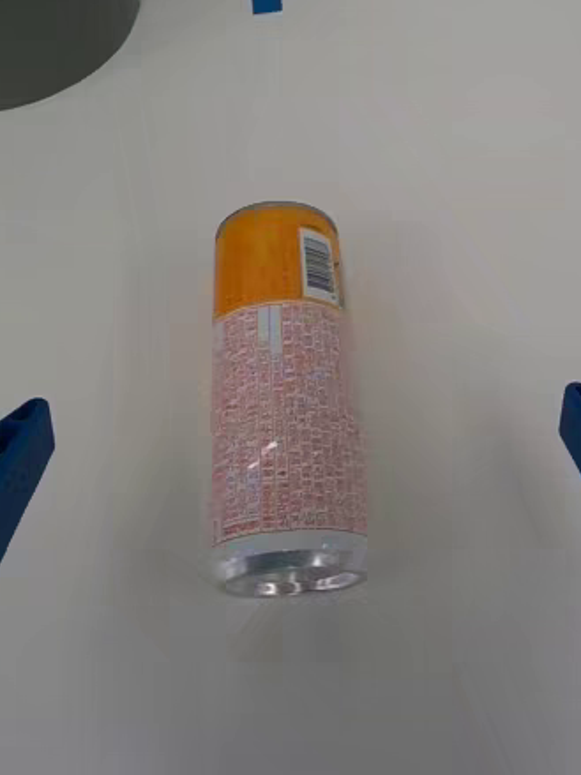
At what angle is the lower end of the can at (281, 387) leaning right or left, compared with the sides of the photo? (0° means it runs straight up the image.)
right by 2 deg
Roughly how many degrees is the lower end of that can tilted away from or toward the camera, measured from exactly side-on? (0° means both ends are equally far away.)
toward by 24 deg
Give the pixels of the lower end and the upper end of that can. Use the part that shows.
(288, 595) and (276, 202)
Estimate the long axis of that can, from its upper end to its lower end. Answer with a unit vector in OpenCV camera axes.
x=0.04, y=0.92, z=-0.38
